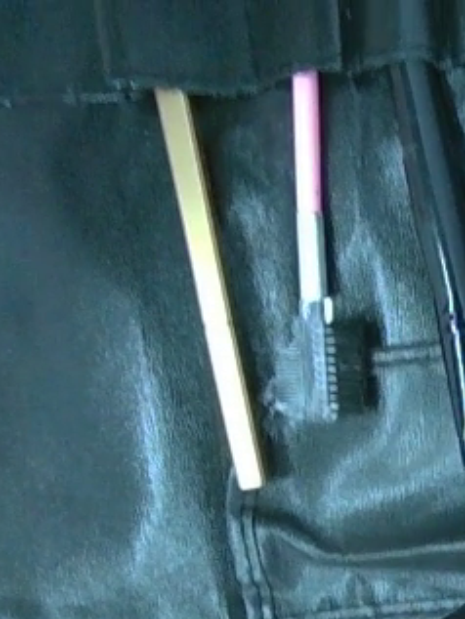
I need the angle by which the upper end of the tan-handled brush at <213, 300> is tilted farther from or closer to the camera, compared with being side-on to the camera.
farther by 5°
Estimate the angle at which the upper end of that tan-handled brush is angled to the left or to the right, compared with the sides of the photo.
left by 11°
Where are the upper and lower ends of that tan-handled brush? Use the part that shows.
<171, 91> and <251, 489>
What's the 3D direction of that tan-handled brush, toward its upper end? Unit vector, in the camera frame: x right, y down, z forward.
[-0.14, -0.99, 0.08]
